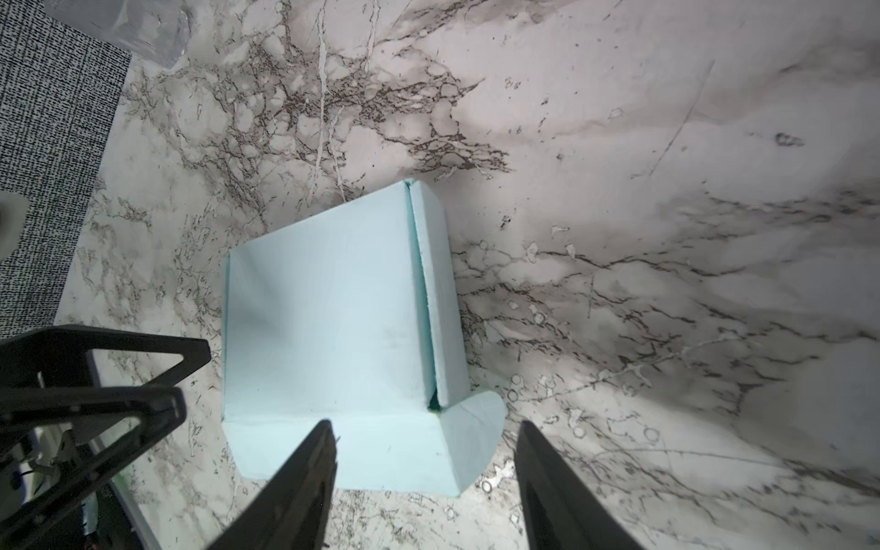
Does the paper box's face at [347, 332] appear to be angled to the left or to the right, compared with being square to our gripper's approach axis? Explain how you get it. Normal (right, down, forward): [-0.40, -0.13, -0.91]
Fingers: [-0.05, -0.48, 0.88]
Result: left
